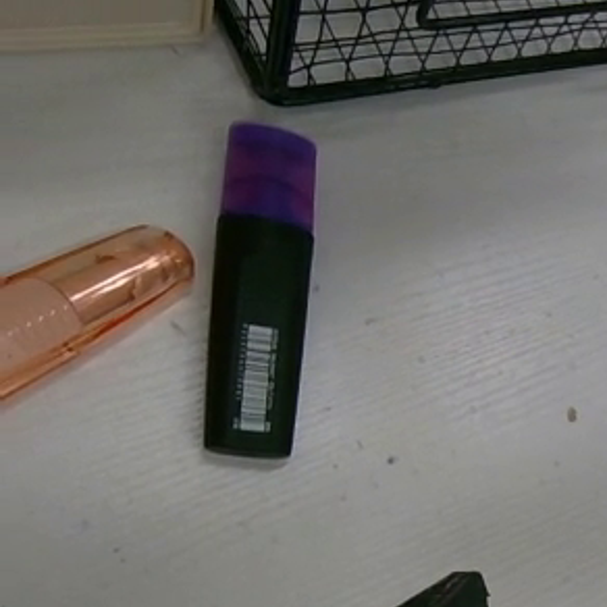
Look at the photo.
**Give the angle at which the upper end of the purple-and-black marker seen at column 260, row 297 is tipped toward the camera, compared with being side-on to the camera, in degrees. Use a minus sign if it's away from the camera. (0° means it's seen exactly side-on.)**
-21

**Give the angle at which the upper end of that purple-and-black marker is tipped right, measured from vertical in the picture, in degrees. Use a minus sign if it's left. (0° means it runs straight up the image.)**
5

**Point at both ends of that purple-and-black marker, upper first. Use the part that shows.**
column 276, row 128 and column 245, row 456

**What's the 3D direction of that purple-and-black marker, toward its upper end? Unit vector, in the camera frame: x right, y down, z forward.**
(0.11, -0.93, 0.35)

